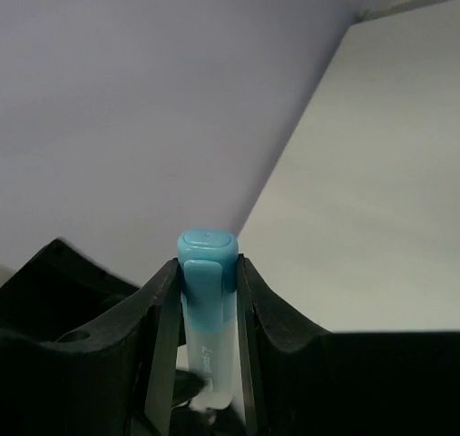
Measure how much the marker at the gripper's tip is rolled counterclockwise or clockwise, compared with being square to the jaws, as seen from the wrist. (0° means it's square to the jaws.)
0 degrees
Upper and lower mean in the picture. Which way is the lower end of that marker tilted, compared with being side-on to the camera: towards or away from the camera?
away
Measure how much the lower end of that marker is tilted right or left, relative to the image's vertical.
4 degrees right
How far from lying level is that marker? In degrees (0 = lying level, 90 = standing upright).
41 degrees
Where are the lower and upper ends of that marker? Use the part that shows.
<216, 409> and <205, 228>
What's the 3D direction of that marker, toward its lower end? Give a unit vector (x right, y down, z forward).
[0.01, 0.81, 0.58]
